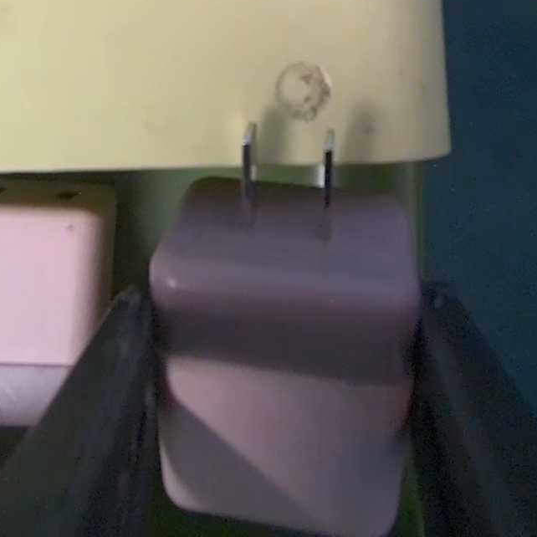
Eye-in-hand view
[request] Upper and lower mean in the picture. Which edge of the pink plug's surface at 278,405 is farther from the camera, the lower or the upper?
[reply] The lower edge.
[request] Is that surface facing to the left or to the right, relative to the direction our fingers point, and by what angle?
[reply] 4° to the left.
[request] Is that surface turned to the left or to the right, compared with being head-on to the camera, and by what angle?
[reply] 3° to the left.
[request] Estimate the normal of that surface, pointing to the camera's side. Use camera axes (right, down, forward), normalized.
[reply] x=-0.05, y=0.40, z=-0.91
